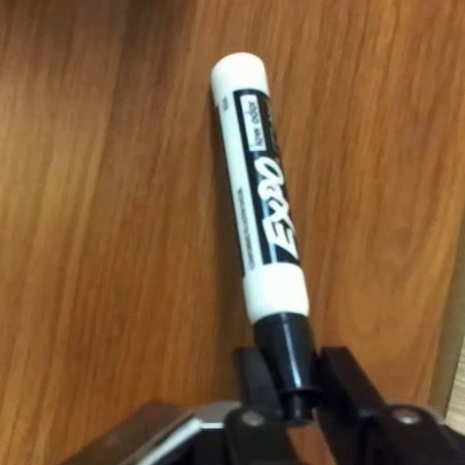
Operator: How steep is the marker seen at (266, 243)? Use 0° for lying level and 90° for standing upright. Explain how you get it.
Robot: Ends: upper (234, 53); lower (297, 423)
Axis, lower to upper (right, down, forward): x=-0.14, y=-0.88, z=0.46
Up: x=0.36, y=-0.04, z=-0.93
Result: 26°
